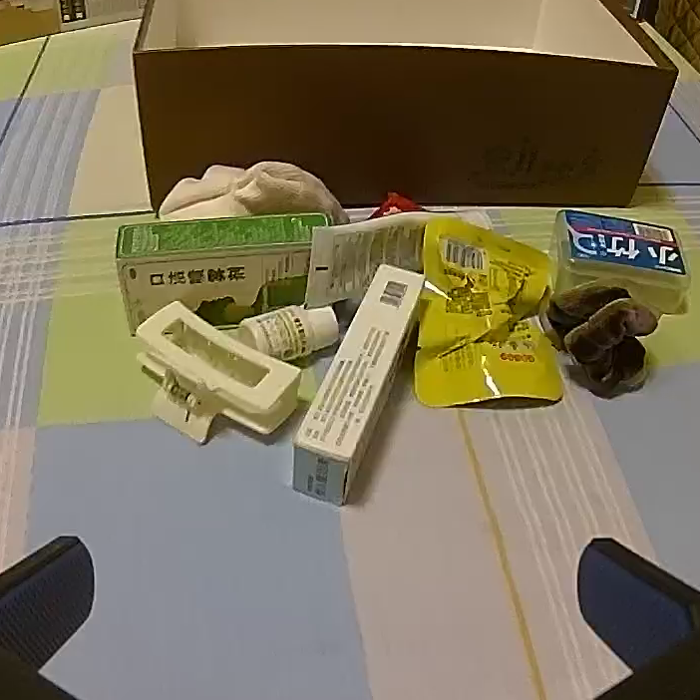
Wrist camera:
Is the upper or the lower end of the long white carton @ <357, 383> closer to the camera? the lower end
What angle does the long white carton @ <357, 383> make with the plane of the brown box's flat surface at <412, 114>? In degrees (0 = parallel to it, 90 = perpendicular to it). 65 degrees
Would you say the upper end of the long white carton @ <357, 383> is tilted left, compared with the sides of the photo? nope
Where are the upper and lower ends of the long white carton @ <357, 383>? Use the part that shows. <406, 268> and <308, 497>
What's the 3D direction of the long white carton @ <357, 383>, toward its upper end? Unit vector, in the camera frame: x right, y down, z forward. [0.32, -0.71, 0.62]
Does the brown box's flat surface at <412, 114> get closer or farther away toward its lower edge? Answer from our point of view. farther away
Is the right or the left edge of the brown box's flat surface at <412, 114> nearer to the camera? the left edge
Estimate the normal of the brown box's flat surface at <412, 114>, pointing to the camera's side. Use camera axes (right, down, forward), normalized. [0.12, 0.76, -0.64]
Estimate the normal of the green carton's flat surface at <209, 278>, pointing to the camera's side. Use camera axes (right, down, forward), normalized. [0.16, 0.70, -0.70]
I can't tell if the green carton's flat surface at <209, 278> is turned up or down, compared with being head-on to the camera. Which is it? down
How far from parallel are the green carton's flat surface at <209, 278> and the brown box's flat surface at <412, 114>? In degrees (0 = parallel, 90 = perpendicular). 5 degrees
